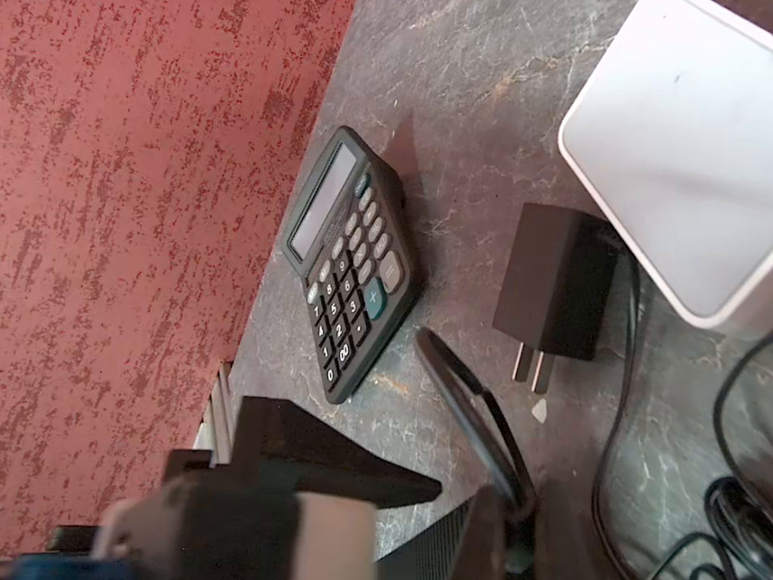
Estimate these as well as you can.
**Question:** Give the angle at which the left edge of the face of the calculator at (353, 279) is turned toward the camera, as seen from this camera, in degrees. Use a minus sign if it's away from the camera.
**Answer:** -62

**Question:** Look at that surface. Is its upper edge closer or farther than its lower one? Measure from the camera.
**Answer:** farther

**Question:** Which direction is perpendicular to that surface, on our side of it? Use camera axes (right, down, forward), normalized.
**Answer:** [-0.85, -0.10, -0.51]

